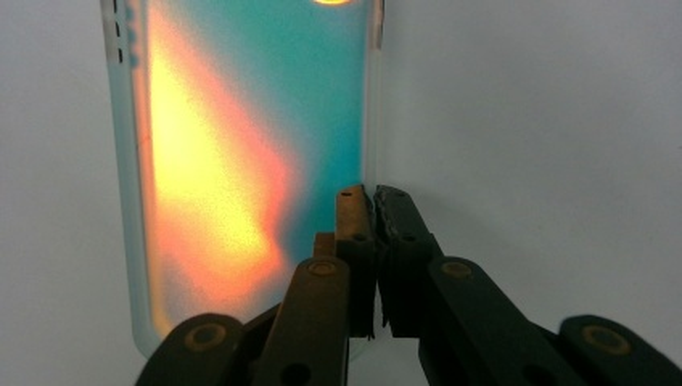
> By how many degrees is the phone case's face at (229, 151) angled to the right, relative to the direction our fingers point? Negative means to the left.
1
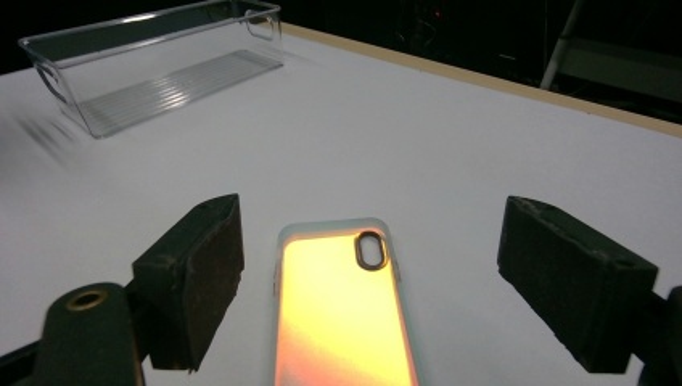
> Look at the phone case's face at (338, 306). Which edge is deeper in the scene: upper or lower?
upper
